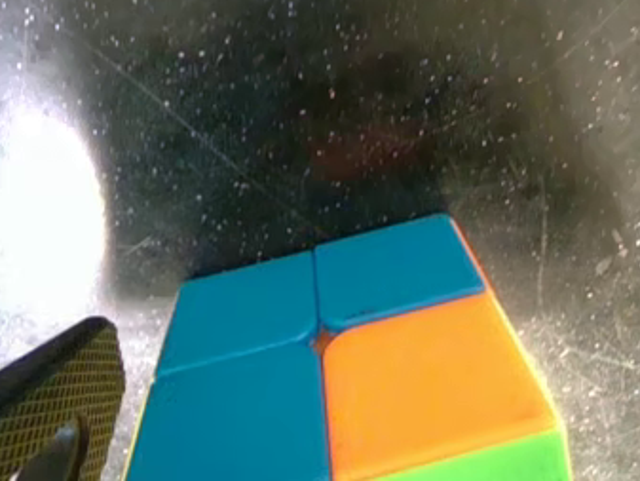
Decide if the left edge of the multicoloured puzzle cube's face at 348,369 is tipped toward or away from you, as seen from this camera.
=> Away
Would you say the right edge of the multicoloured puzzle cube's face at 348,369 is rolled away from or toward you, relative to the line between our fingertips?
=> Toward
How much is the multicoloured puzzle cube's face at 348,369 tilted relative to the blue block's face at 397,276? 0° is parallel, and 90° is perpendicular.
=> 1 degree
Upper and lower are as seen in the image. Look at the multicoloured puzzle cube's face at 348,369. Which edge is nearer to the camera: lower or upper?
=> Lower
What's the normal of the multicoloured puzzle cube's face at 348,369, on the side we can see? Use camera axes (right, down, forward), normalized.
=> (-0.28, -0.83, -0.48)
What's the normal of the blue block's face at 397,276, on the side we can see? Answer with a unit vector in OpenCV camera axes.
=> (-0.27, -0.84, -0.47)
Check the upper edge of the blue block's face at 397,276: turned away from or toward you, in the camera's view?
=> Away
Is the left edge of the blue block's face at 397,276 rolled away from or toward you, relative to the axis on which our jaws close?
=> Away
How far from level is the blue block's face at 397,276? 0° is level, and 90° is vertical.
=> 90 degrees
